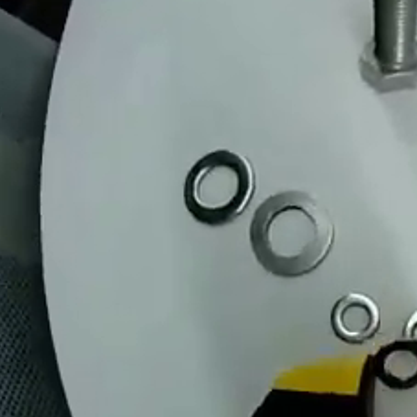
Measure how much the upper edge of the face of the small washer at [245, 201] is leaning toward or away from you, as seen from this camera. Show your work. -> Normal (right, down, forward): x=-0.42, y=-0.35, z=-0.84
Result: 23° away from me
